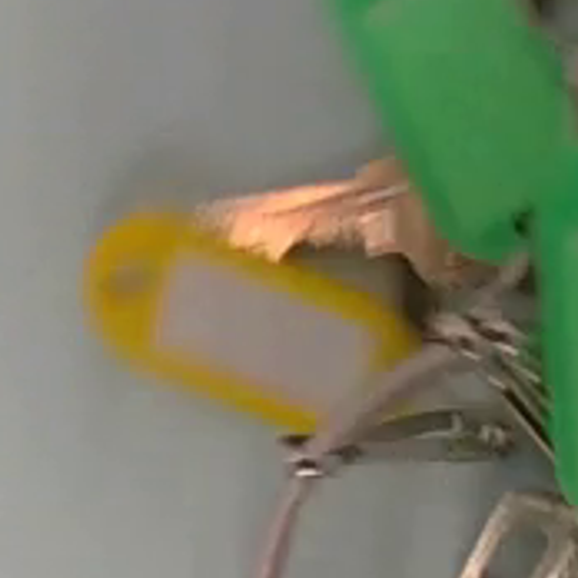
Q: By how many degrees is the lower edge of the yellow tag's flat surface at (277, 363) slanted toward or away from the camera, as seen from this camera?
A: 16 degrees away from the camera.
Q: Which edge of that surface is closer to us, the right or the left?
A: The right edge.
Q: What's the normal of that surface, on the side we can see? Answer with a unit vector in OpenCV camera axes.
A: (-0.17, 0.22, -0.96)
